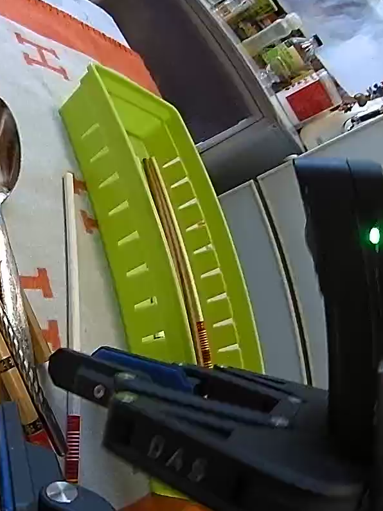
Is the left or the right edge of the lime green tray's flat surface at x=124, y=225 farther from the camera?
Left.

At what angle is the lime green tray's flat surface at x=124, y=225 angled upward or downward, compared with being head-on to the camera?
3 degrees up.

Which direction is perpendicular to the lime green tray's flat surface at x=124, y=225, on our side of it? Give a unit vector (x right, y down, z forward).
x=-0.55, y=-0.01, z=-0.84

